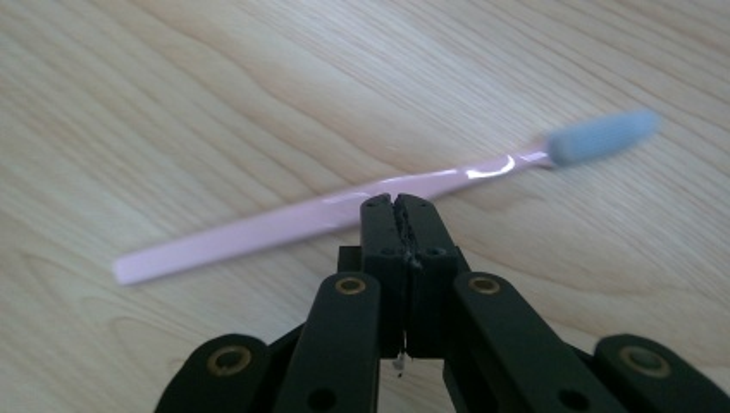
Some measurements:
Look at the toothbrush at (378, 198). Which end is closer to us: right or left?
The right end
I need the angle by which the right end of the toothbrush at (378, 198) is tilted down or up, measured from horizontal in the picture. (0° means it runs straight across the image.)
15° up
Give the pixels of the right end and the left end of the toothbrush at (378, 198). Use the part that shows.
(659, 121) and (114, 271)
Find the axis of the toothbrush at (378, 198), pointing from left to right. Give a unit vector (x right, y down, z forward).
[0.95, -0.26, -0.16]
